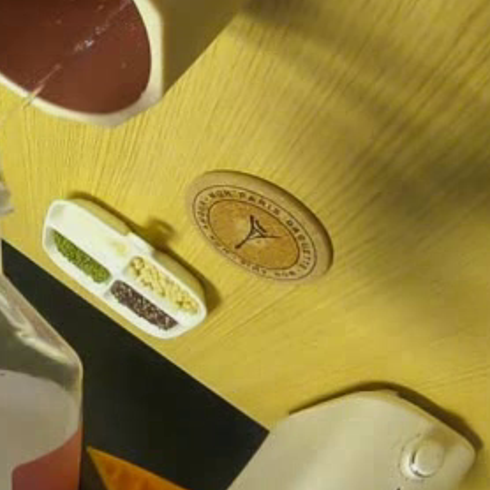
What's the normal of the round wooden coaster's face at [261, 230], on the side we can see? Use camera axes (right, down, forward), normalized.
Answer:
x=-0.52, y=0.70, z=-0.49
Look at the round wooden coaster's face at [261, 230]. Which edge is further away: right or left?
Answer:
The left edge.
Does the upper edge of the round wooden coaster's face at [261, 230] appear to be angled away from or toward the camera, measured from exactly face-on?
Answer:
Toward the camera.
